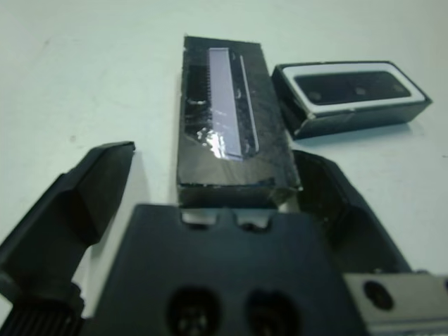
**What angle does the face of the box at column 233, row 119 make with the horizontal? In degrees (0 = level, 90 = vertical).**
1 degree

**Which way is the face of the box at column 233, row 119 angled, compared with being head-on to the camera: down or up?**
up

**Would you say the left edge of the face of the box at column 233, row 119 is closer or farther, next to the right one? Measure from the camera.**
closer

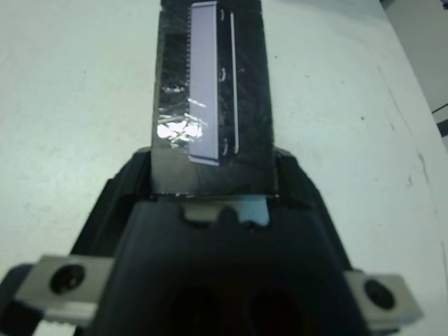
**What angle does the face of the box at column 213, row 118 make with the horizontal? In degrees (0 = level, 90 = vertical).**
17 degrees

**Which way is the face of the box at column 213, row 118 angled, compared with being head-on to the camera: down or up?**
up

